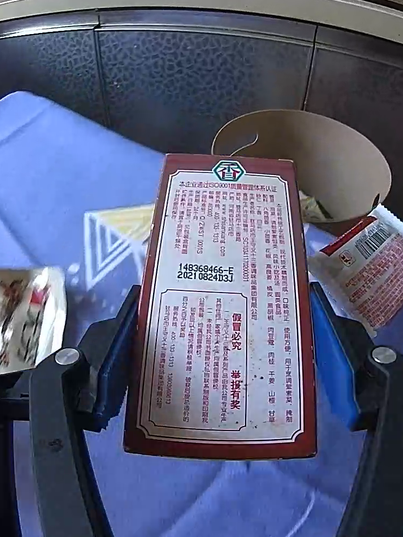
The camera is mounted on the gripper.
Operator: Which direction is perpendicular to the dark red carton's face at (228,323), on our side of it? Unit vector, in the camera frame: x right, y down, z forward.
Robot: [-0.01, -0.44, -0.90]
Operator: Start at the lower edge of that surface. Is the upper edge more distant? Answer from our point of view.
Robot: Yes.
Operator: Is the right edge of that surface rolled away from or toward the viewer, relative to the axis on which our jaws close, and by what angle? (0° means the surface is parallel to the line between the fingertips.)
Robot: Away by 2°.
